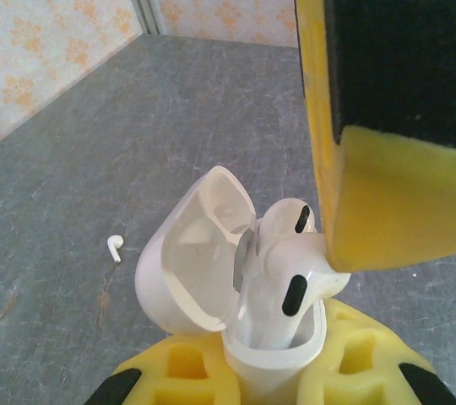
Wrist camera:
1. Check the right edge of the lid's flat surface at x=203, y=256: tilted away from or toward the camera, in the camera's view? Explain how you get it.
Normal (right, down, forward): x=0.75, y=-0.52, z=-0.42
Result: away
